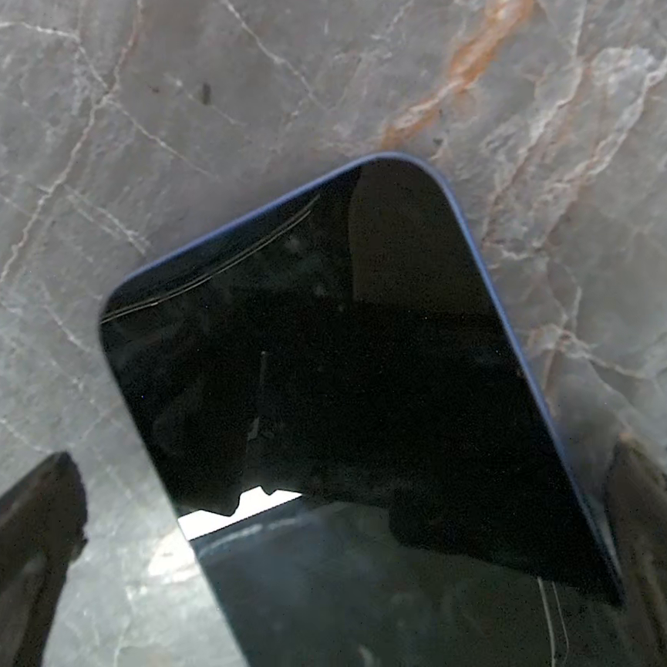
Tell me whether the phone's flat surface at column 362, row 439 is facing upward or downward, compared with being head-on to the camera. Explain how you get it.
Normal (right, down, forward): x=-0.17, y=0.33, z=-0.93
Result: Down.

